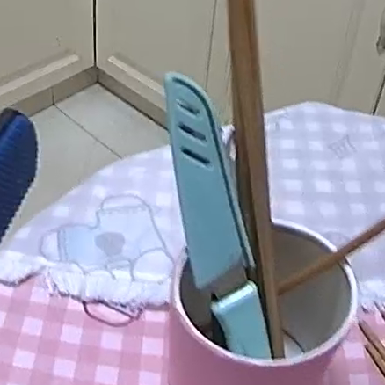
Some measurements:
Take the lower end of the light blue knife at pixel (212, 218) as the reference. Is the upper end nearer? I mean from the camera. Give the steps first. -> Ends: upper (181, 70); lower (249, 363)
Axis, lower to upper (right, down, forward): (-0.20, -0.92, -0.33)
Result: yes
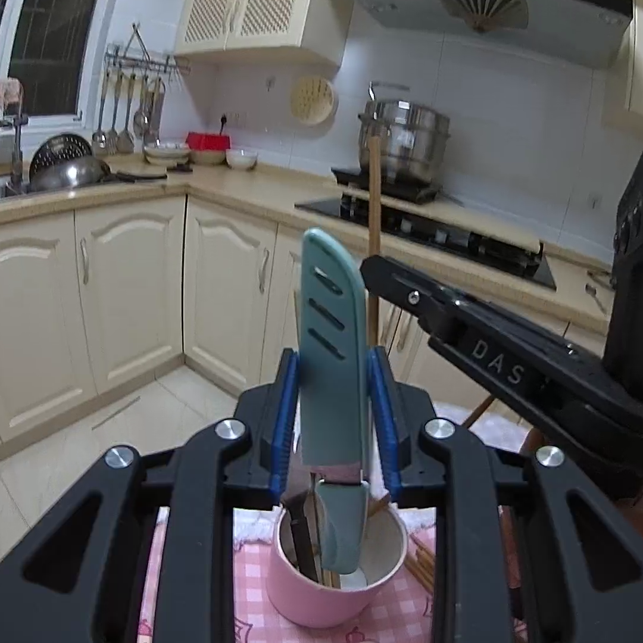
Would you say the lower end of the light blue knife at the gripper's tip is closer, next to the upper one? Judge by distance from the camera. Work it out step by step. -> Ends: lower (345, 573); upper (326, 228)
Axis, upper to lower (right, down, forward): (0.06, 0.98, 0.17)
Result: no
